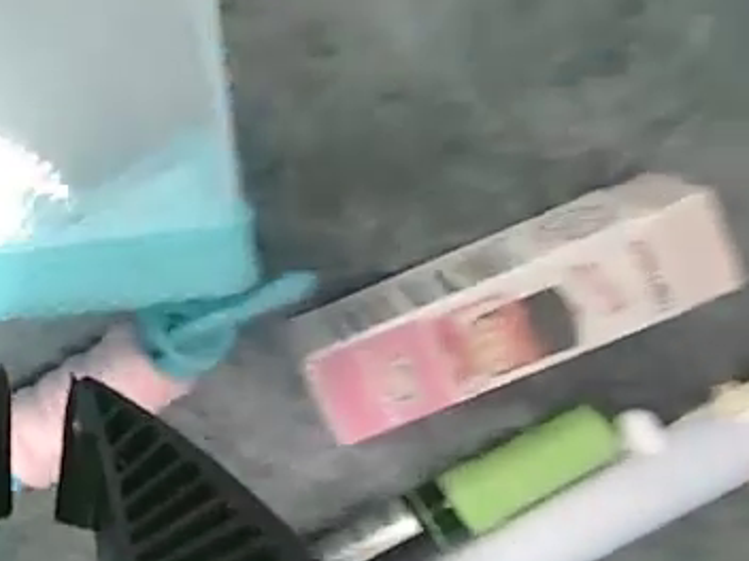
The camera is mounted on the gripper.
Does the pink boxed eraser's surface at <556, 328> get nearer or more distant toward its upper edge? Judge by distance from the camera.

Nearer.

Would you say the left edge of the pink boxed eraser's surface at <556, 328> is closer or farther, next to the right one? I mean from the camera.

Closer.

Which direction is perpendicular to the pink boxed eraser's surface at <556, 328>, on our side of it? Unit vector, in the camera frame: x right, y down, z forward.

x=0.26, y=0.20, z=-0.95

